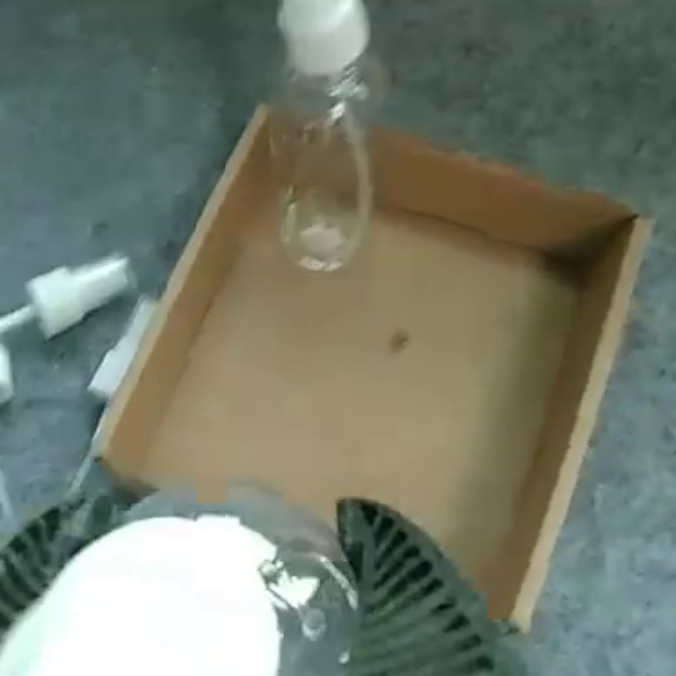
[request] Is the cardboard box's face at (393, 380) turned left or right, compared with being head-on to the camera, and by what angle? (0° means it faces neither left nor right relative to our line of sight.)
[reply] right by 4°
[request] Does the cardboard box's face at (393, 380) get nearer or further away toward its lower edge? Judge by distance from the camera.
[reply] nearer
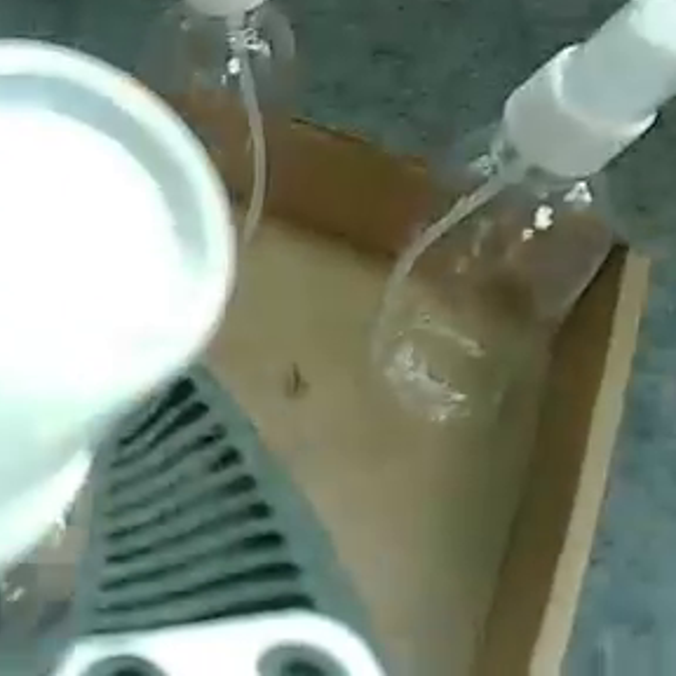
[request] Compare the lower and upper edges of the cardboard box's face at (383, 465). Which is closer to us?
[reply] the lower edge
